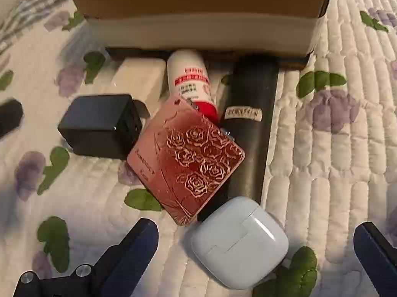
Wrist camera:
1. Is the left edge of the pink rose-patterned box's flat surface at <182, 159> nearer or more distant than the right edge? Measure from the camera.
more distant
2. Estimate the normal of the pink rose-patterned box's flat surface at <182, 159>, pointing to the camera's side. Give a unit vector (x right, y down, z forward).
(-0.43, -0.10, -0.90)
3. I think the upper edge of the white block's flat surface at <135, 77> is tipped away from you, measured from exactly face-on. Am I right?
yes
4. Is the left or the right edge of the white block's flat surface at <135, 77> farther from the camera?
the left edge
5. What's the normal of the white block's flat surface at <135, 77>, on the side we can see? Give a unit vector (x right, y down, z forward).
(-0.13, -0.44, -0.89)
